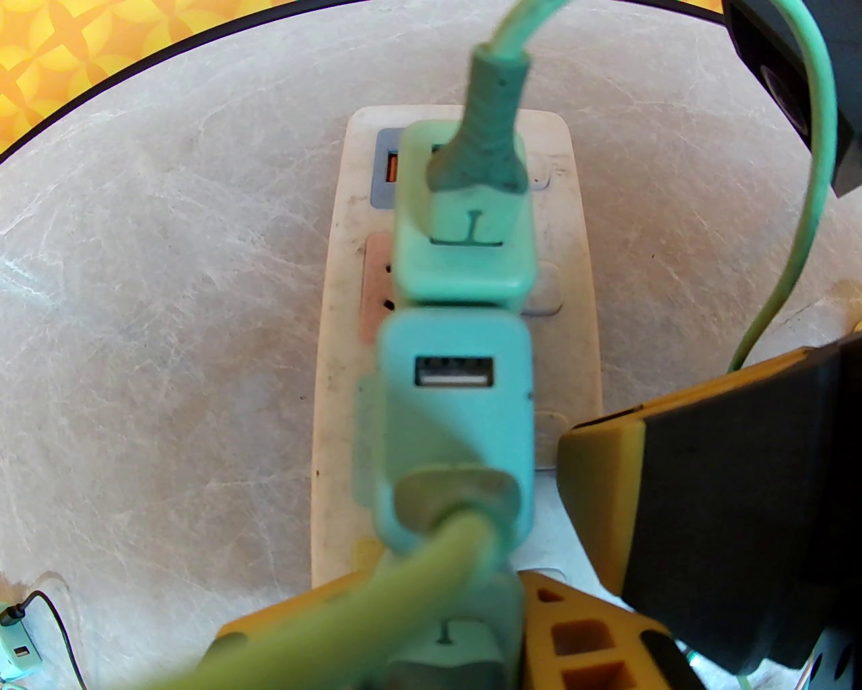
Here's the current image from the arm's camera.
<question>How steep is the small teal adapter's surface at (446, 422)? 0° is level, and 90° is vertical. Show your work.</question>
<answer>Normal (right, down, forward): [-0.01, -0.27, -0.96]
Up: [-0.01, -0.26, -0.97]
Result: 1 deg</answer>
